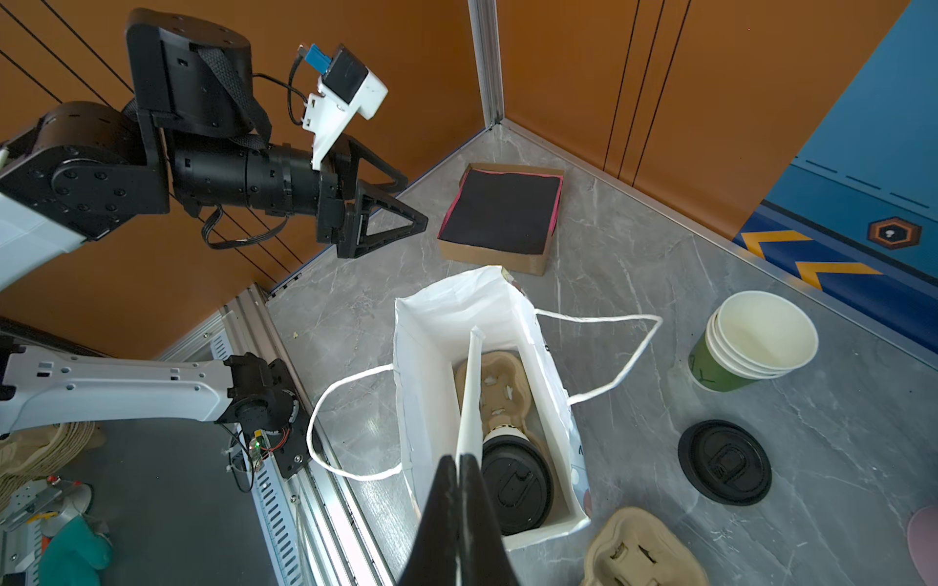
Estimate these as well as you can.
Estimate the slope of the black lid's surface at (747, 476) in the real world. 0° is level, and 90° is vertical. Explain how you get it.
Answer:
Normal (right, down, forward): x=-0.16, y=-0.47, z=-0.87
Up: x=-0.17, y=-0.50, z=-0.85
Result: 2°.
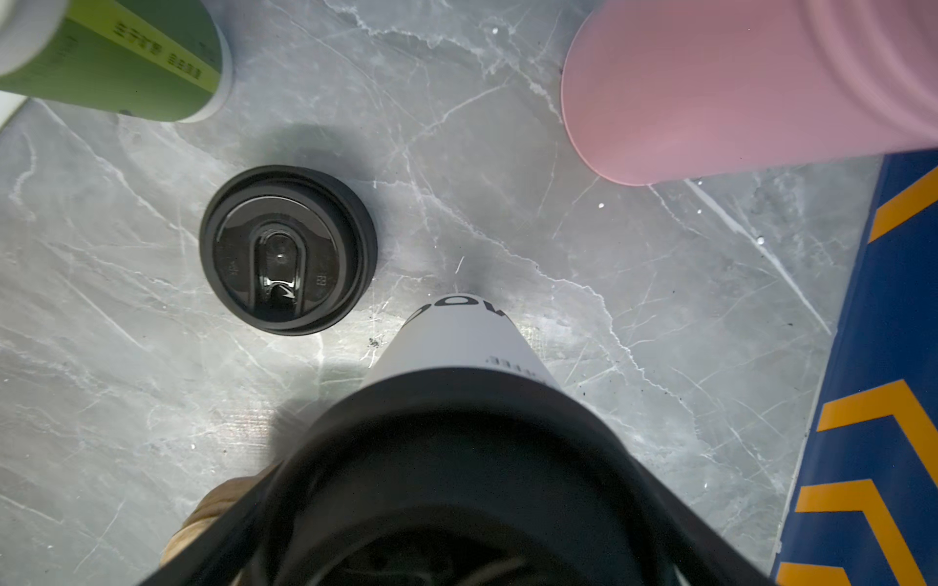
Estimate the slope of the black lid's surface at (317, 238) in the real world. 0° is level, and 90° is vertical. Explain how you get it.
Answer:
Normal (right, down, forward): x=0.12, y=0.26, z=-0.96
Up: x=0.09, y=0.22, z=-0.97
Result: 3°.
